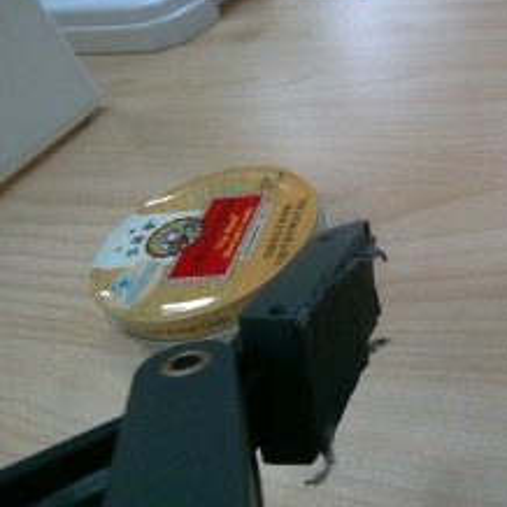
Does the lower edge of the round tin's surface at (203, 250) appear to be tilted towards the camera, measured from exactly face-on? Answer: Yes.
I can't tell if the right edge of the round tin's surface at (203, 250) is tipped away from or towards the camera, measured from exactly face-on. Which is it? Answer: Towards.
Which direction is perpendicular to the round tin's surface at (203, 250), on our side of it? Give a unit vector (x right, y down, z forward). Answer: (-0.39, -0.69, -0.61)
